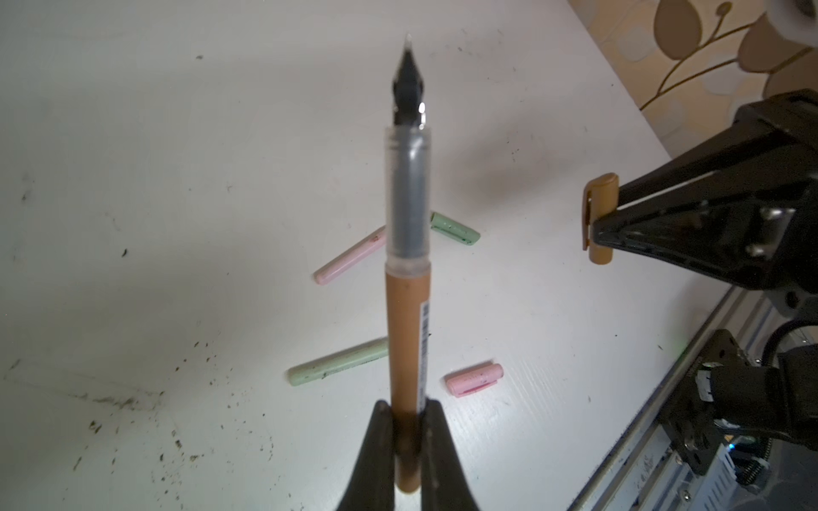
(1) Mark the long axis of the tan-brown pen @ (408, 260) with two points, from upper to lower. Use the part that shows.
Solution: (409, 36) and (407, 492)
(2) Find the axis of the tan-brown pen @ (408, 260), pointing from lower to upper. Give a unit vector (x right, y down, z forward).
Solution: [0.00, -0.94, -0.34]
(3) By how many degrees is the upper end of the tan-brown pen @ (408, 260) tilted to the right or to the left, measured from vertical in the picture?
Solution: 0°.
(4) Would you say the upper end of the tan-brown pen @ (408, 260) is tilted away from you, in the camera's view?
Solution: No.
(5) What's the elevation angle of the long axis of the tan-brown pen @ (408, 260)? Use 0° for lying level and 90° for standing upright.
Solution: 36°.
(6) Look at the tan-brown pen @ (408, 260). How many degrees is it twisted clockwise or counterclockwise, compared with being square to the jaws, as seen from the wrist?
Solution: 0°.
